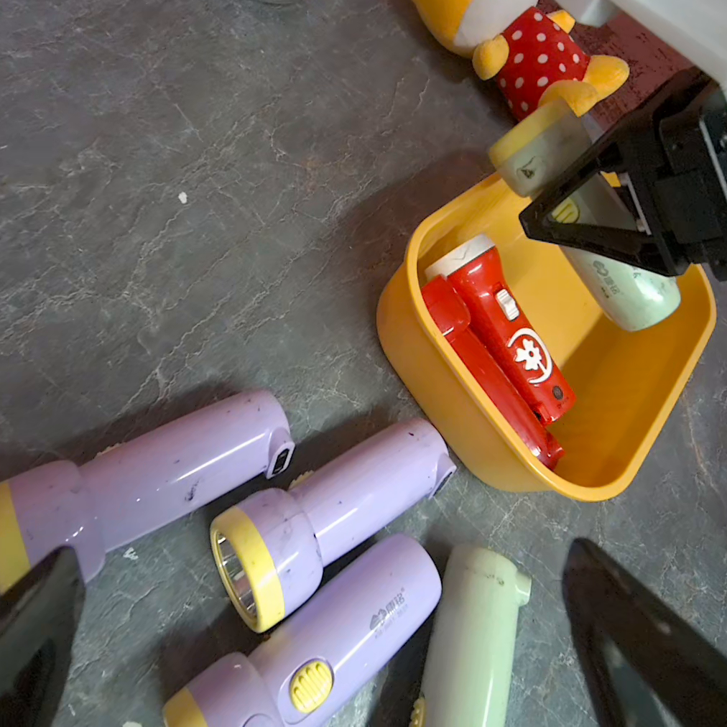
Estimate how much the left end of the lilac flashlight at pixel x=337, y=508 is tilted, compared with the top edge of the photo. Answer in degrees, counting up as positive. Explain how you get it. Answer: Ends: left x=224, y=584; right x=442, y=438
Result: -34
